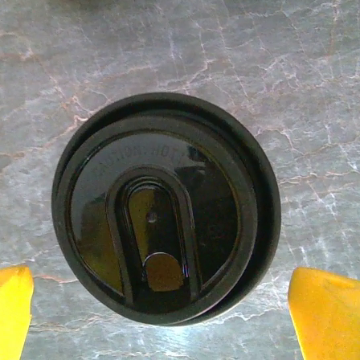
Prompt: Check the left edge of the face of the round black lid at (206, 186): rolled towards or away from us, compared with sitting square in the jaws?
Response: Away from us.

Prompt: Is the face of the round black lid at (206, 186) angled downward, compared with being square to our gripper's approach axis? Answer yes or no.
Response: No.

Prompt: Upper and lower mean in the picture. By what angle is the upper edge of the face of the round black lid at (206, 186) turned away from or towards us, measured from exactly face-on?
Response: 12° towards us.

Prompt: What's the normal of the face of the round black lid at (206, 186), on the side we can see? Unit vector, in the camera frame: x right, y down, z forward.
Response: (-0.11, 0.20, -0.97)

